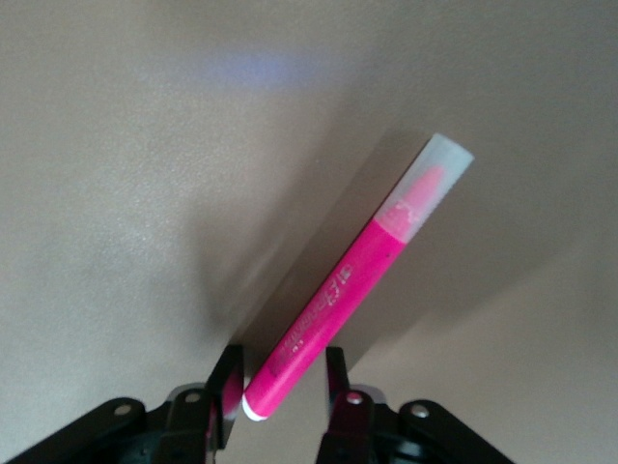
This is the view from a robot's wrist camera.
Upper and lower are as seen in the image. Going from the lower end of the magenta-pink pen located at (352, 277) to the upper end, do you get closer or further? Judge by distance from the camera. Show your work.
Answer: Ends: upper (453, 142); lower (248, 416)
Axis, lower to upper (right, down, forward): (0.57, -0.80, -0.17)
Result: Closer
